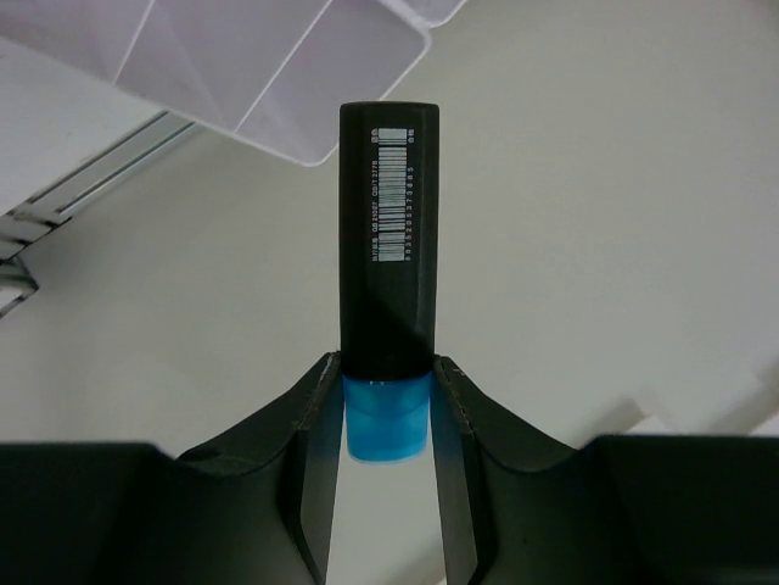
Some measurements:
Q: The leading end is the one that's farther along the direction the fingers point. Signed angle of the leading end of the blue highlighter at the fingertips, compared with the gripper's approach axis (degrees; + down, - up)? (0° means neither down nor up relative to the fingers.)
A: -60
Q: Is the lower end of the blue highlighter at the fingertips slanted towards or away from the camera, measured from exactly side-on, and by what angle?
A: 21° away.
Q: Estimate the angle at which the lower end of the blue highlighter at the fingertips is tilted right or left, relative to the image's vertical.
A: 2° left.
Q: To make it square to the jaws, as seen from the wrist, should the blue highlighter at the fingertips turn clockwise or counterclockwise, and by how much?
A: Turn it 2° counterclockwise.
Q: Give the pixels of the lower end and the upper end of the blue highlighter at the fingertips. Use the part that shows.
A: (384, 462) and (394, 103)
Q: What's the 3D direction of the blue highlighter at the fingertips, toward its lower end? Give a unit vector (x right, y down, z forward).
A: (-0.03, 0.94, 0.33)
